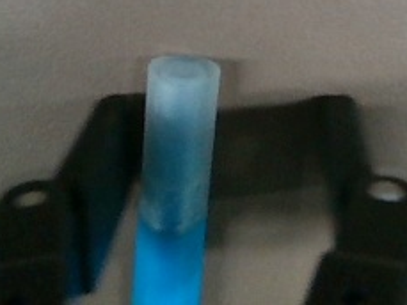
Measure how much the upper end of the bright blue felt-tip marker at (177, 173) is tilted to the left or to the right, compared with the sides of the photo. Right by 4°.
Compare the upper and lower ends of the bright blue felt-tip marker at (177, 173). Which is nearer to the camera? Upper.
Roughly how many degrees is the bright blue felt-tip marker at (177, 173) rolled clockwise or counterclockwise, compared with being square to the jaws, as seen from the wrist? CW by 6°.
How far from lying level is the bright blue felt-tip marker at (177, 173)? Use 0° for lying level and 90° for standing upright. 1°.
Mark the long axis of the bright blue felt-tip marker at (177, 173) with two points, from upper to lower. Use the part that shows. (186, 57) and (167, 304)
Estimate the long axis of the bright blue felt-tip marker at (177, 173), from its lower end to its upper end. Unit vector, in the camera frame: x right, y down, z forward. (0.06, -0.87, -0.49)
